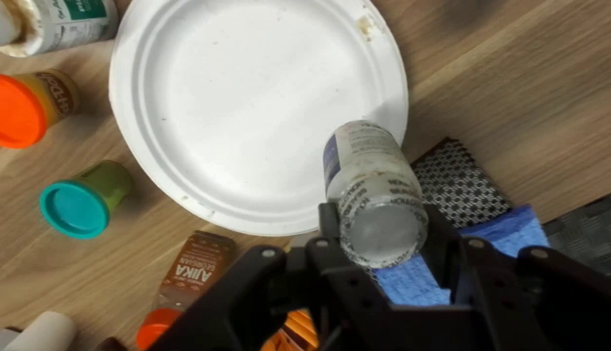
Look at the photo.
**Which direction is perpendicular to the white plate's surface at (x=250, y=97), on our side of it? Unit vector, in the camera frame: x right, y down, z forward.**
(-0.08, 0.46, -0.89)

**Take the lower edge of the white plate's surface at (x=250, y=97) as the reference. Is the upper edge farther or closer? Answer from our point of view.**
closer

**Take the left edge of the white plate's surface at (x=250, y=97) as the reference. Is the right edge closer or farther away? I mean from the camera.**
closer

